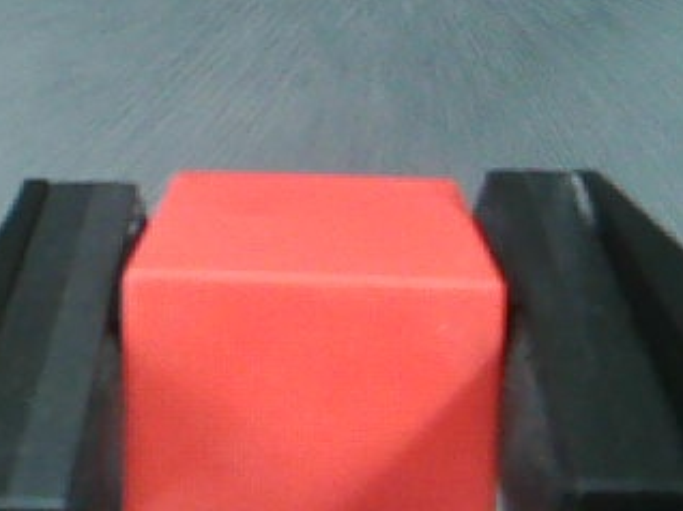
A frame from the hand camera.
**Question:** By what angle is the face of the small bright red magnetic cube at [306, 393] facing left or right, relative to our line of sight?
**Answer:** 1° right.

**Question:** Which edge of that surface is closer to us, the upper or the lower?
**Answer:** Upper.

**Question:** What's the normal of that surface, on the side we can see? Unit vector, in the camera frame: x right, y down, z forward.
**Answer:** [0.05, 0.46, -0.89]

